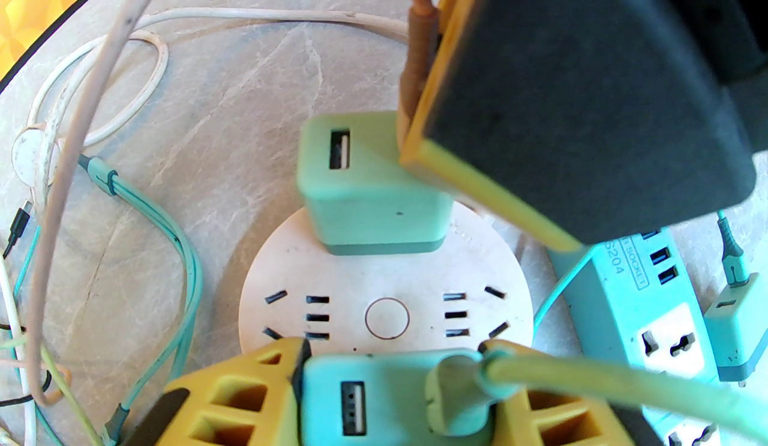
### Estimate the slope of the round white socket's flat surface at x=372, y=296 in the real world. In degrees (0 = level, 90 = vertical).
5 degrees.

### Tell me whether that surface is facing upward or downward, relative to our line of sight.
Upward.

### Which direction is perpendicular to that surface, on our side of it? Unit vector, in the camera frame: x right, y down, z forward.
(0.01, -0.34, -0.94)

